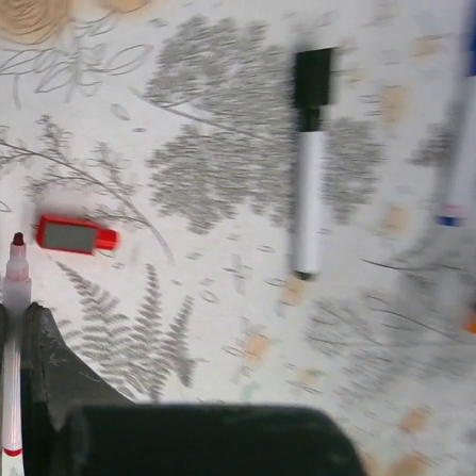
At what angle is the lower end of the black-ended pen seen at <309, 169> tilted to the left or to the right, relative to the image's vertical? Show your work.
Ends: lower <307, 279>; upper <312, 50>
Result: To the left by 1°
